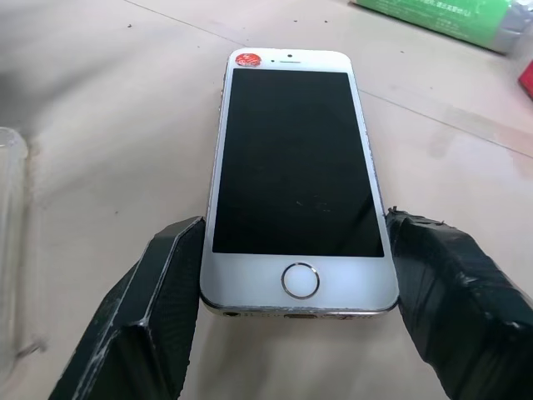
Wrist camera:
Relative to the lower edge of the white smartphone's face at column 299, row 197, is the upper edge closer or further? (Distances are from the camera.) Further.
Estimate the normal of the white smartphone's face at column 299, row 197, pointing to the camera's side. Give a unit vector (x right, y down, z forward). (0.05, -0.59, -0.81)
